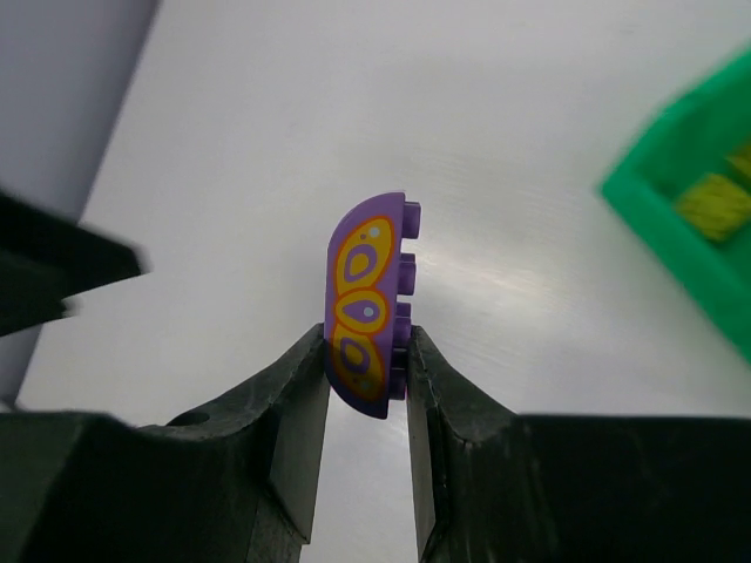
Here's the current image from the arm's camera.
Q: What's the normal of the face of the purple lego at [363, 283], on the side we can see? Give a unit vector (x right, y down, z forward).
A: (-0.33, 0.08, -0.94)
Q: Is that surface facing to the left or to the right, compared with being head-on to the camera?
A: to the left
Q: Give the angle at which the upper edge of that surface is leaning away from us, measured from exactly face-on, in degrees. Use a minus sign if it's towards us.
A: -5
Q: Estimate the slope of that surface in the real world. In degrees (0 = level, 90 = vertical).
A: 16 deg
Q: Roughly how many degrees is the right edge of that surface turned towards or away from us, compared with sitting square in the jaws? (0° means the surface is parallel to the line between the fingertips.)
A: 17 deg towards us
